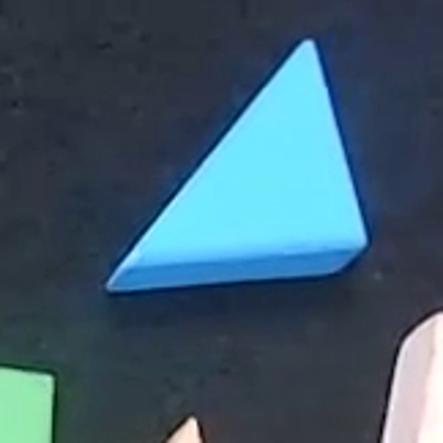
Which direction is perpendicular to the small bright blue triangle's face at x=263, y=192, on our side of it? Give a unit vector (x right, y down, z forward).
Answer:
(0.33, -0.50, -0.80)
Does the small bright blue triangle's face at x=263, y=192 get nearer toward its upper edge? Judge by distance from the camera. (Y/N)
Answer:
N
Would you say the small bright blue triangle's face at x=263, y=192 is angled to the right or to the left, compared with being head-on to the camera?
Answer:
to the right
